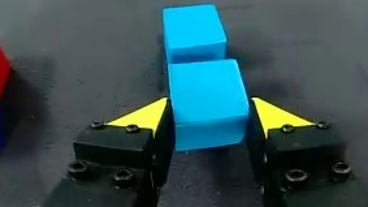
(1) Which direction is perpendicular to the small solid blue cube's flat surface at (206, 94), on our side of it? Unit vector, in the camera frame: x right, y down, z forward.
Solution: x=-0.04, y=-0.50, z=-0.86
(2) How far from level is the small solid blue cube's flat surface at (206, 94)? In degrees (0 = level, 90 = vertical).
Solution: 3 deg
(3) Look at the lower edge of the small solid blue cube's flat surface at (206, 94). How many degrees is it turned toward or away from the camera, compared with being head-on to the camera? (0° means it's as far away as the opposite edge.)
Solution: Toward the camera by 32 deg
